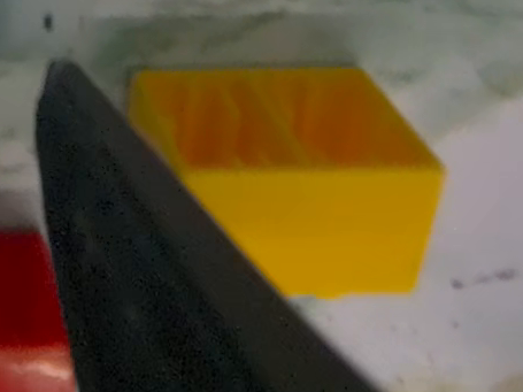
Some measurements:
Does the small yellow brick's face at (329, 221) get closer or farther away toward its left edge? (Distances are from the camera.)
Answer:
Closer
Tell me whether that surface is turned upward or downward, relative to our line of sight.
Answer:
Downward
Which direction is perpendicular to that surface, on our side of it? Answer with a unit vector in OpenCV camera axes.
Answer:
[0.39, 0.71, -0.58]
